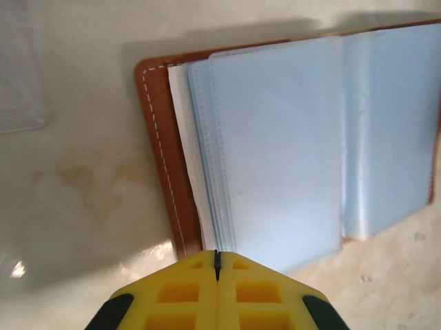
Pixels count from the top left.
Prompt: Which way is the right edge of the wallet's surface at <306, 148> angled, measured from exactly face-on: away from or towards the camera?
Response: Away.

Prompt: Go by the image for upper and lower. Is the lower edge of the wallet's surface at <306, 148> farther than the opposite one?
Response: Yes.

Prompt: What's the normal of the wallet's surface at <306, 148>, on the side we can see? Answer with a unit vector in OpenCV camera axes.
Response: (0.40, 0.22, -0.89)

